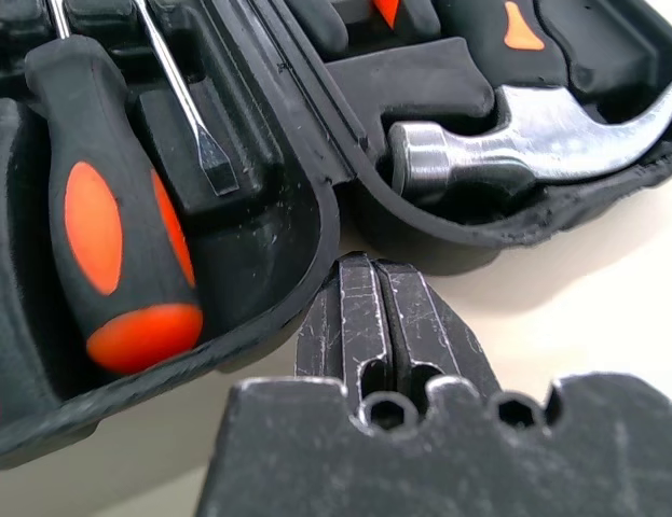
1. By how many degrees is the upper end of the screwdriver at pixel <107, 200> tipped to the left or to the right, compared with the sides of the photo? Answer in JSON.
{"direction": "left", "degrees": 14}
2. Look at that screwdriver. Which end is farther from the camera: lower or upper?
The upper end
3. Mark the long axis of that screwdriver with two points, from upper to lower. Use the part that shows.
<57, 0> and <149, 367>
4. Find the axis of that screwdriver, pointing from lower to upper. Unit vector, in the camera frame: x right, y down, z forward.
(-0.39, -0.86, 0.34)
